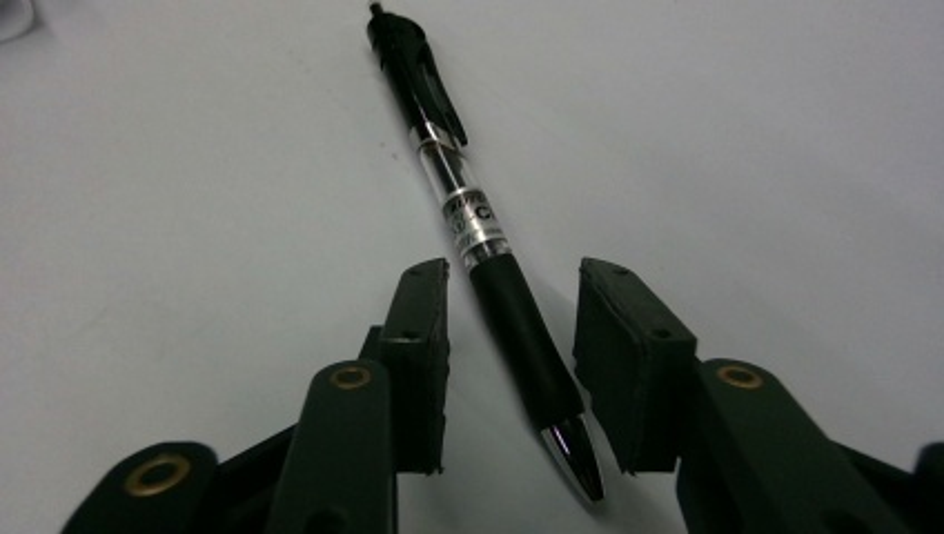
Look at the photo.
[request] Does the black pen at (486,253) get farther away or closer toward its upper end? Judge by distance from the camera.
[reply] farther away
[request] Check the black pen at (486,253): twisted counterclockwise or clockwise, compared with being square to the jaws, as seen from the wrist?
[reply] counterclockwise
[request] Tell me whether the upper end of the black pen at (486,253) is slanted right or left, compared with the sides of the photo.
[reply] left
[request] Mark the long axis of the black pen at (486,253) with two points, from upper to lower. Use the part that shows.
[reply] (379,0) and (591,502)
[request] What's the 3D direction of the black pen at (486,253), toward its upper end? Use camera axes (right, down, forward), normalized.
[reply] (-0.35, -0.87, 0.34)
